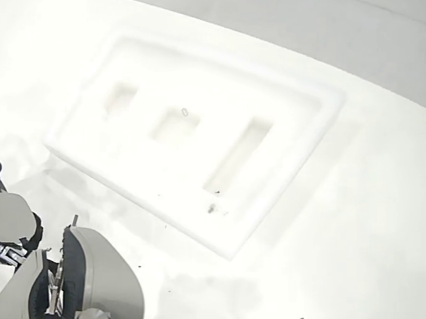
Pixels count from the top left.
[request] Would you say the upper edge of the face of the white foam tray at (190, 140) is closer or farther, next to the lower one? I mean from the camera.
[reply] Farther
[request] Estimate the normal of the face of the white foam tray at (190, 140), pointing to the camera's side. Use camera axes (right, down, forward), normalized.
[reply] x=0.01, y=-0.40, z=-0.91
